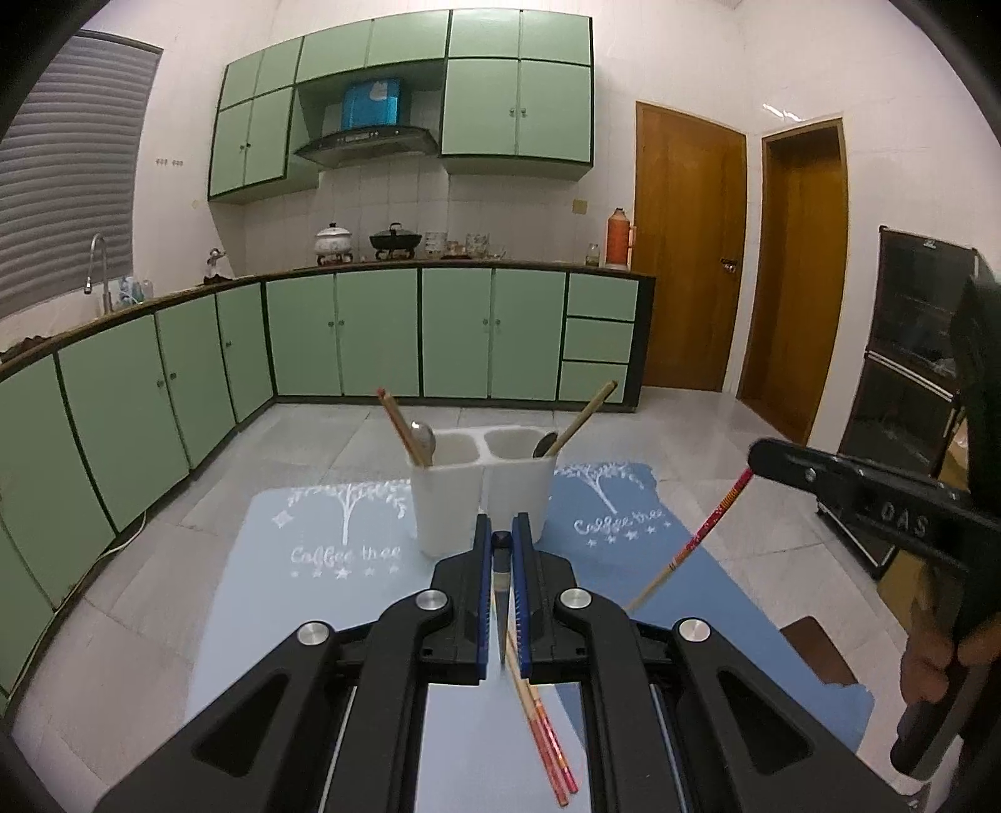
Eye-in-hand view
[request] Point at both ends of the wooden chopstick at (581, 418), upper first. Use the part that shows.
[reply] (615, 380) and (547, 456)
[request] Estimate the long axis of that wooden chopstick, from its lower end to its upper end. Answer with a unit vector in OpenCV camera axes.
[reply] (0.50, -0.68, -0.54)
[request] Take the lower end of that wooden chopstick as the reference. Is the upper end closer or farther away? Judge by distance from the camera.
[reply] closer
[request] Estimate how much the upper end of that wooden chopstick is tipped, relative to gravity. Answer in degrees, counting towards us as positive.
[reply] 8
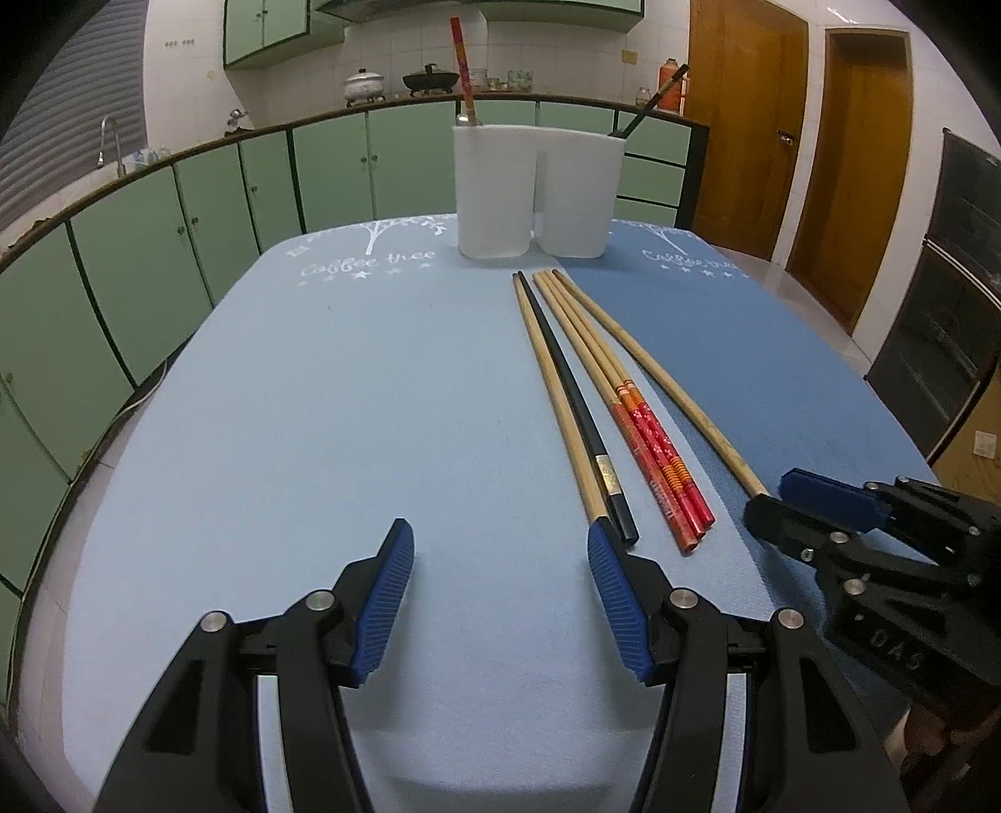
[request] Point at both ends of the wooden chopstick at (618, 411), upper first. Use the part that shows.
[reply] (535, 276) and (689, 551)
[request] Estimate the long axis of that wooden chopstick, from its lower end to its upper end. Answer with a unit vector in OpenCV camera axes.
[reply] (-0.18, -0.66, 0.73)
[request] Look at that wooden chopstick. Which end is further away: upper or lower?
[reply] upper
